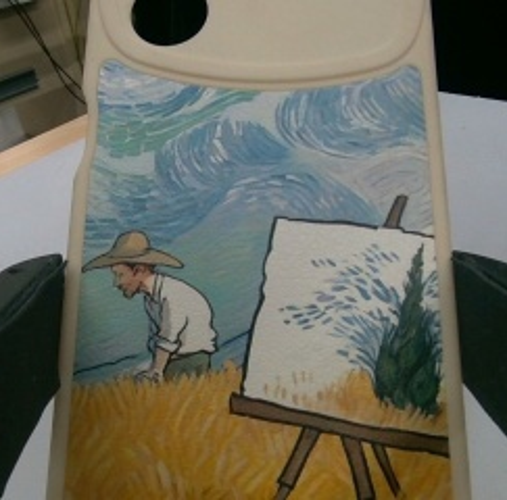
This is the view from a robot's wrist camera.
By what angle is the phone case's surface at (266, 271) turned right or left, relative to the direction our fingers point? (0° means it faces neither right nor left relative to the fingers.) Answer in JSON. {"direction": "left", "degrees": 1}
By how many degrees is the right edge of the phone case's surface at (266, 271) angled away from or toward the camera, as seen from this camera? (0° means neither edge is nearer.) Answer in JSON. {"direction": "away", "degrees": 6}
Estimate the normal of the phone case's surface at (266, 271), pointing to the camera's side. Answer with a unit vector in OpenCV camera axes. (0.08, -0.18, -0.98)
